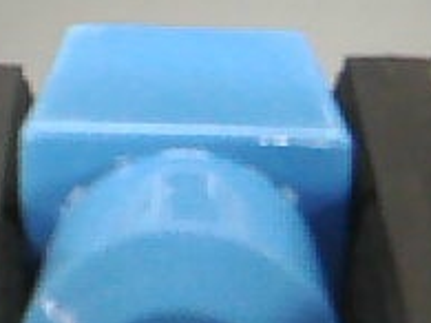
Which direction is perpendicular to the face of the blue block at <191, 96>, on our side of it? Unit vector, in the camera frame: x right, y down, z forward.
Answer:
(0.04, -0.80, -0.60)
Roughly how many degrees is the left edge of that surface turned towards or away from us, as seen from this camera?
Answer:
Towards by 3 deg.
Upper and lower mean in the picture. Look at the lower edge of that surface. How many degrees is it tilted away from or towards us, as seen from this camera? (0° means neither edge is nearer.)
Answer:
Towards by 56 deg.
